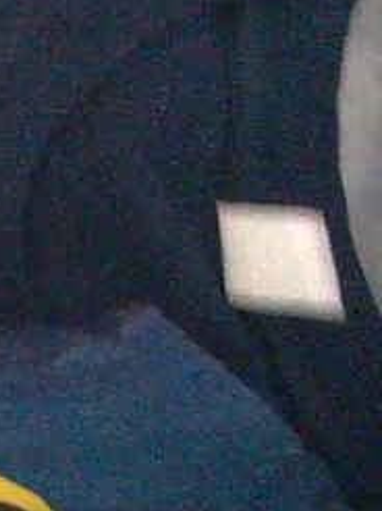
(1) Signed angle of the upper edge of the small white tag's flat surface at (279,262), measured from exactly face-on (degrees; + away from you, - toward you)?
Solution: -1
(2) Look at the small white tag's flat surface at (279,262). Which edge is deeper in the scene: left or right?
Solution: Right.
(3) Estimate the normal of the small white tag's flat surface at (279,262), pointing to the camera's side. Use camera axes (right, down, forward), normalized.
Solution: [0.23, 0.01, -0.97]
